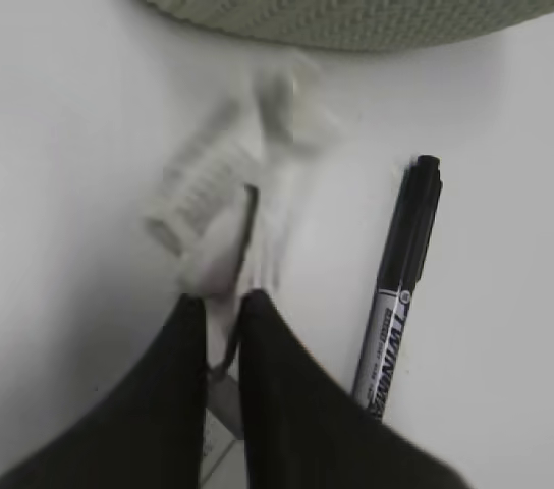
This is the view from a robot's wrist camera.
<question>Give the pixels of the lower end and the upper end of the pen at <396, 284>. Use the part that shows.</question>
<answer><365, 414> and <428, 155></answer>
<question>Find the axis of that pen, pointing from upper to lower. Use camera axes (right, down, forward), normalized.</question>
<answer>(-0.28, 0.94, -0.19)</answer>
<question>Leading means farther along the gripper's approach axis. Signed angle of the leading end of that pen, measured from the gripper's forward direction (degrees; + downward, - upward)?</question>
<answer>-54</answer>
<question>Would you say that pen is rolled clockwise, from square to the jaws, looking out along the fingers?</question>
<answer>yes</answer>
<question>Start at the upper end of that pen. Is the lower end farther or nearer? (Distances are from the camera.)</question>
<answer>nearer</answer>
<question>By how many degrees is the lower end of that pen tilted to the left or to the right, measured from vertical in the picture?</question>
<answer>14° left</answer>
